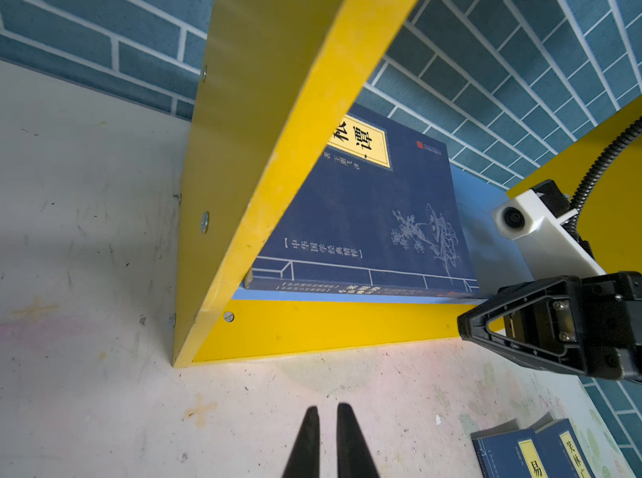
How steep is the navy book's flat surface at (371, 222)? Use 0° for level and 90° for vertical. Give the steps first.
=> Normal (right, down, forward): (0.51, -0.38, -0.77)
Up: (0.50, -0.54, -0.67)
Result: 11 degrees.
